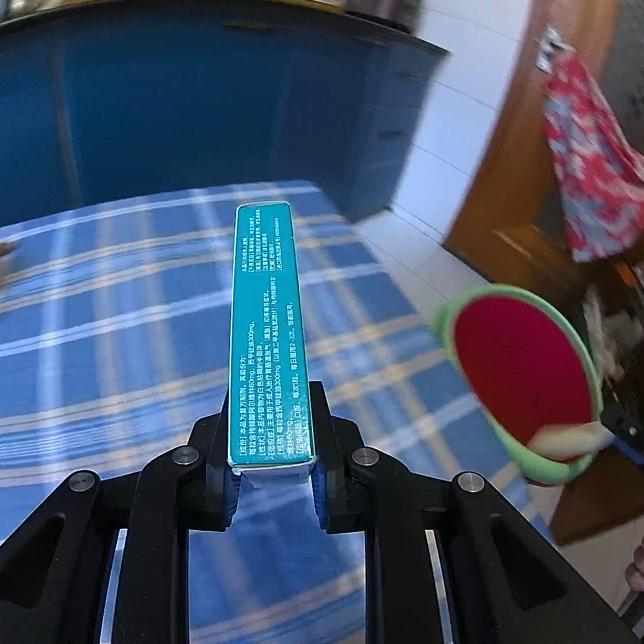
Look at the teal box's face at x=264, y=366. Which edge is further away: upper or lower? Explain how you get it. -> Normal (right, down, forward): [0.05, -0.52, -0.85]
Result: upper
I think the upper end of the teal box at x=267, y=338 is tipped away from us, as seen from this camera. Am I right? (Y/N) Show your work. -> Ends: upper x=260, y=202; lower x=276, y=473
Axis, lower to upper (right, down, forward): [-0.14, -0.85, 0.51]
Result: Y
